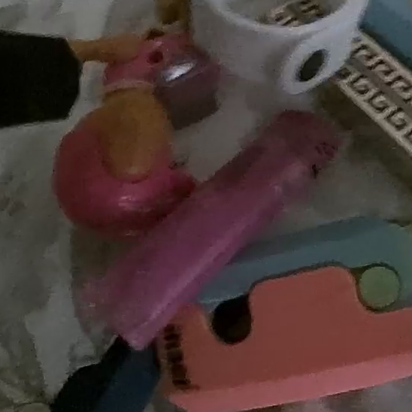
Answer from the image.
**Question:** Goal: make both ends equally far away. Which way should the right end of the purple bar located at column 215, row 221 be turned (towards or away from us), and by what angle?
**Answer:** Turn it towards us by 19 degrees.

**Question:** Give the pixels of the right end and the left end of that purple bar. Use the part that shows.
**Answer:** column 326, row 120 and column 107, row 325

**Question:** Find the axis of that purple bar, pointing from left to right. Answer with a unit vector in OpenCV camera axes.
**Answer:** (0.71, -0.64, 0.29)

